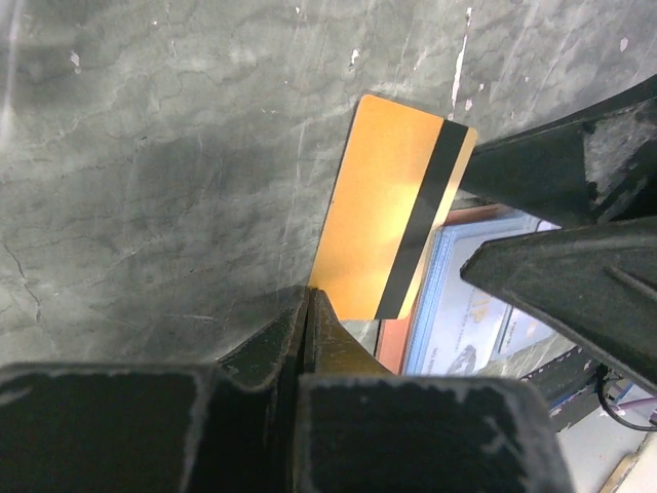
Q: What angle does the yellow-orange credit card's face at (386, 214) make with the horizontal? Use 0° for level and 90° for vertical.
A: 7°
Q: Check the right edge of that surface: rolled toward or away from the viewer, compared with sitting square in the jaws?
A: away
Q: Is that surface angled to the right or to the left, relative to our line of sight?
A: right
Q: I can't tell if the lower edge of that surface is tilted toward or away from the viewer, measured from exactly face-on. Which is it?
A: away
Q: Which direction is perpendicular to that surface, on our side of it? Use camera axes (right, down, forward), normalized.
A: [0.43, 0.36, -0.83]
